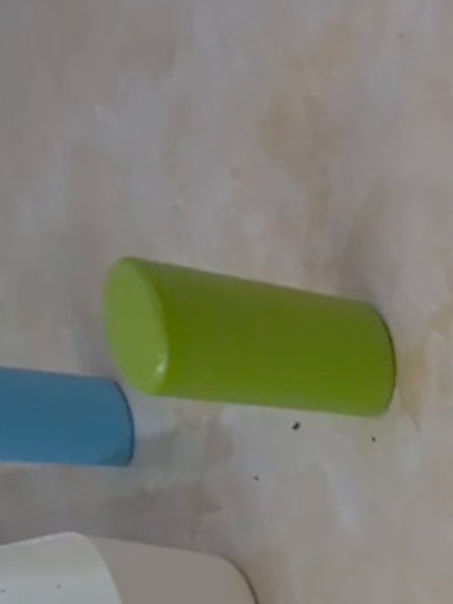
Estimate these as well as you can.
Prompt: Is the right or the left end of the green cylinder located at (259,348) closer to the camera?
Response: Left

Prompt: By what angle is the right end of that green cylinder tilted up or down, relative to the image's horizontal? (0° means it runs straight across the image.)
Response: Down by 12 degrees

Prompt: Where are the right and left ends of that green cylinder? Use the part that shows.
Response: (395,376) and (103,315)

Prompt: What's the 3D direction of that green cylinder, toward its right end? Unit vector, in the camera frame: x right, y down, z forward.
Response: [0.92, 0.10, 0.37]

